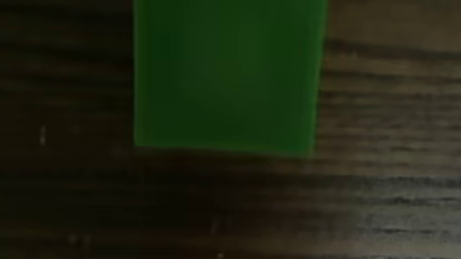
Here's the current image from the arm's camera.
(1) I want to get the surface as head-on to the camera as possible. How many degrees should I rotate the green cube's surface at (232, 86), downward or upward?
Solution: Turn it upward by 7°.
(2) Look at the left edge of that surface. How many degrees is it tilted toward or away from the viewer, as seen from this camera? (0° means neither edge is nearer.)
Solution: Toward the viewer by 1°.
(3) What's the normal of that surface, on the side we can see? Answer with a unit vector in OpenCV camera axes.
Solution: (0.01, 0.18, -0.98)
